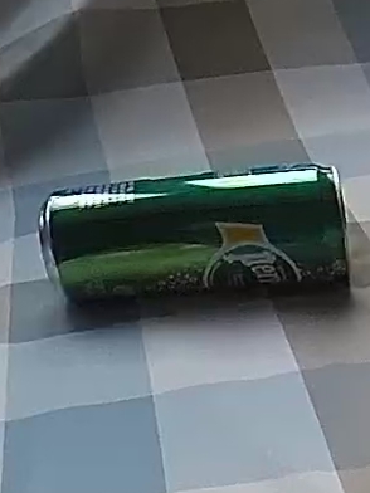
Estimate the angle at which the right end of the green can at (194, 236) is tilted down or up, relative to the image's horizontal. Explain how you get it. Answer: Ends: right (346, 228); left (42, 251)
Result: up by 4°
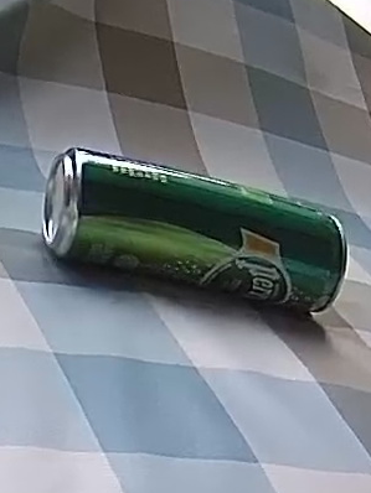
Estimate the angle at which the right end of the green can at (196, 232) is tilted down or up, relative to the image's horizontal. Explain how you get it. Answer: Ends: right (345, 279); left (43, 197)
Result: down by 15°
